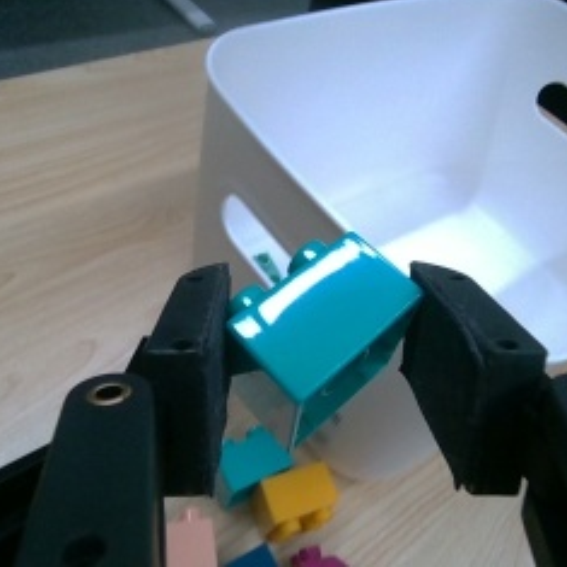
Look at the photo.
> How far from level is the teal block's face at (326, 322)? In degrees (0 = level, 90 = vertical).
12 deg.
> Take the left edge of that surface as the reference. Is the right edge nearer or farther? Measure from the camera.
Farther.
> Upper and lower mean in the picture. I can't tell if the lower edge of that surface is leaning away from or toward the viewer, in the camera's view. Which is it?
Toward the viewer.
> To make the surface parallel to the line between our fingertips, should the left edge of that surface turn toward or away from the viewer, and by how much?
Turn it 3 deg away from the viewer.
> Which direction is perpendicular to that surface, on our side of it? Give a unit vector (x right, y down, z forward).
x=0.08, y=-0.48, z=-0.88
